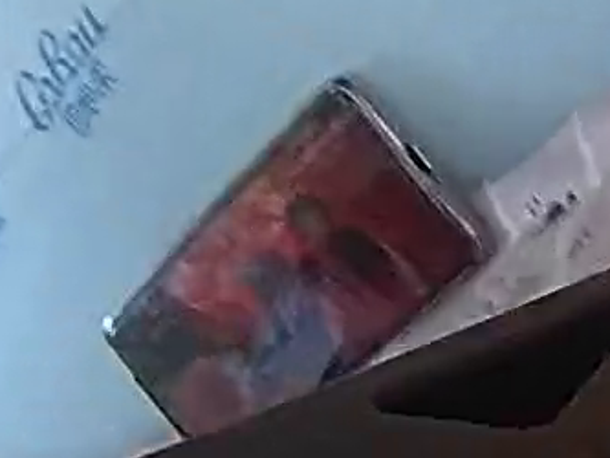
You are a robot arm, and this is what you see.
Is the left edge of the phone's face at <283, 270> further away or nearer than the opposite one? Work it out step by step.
Normal (right, down, forward): x=-0.49, y=0.29, z=-0.82
Result: further away
